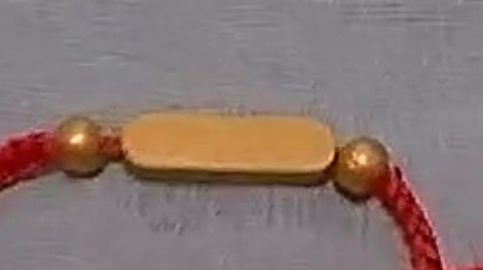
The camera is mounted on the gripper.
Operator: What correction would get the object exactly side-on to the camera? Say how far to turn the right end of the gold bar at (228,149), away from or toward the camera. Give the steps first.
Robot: Ends: right (337,151); left (120,144)
Axis, left to right (right, down, forward): (1.00, 0.04, 0.07)
Result: turn it toward the camera by 3 degrees
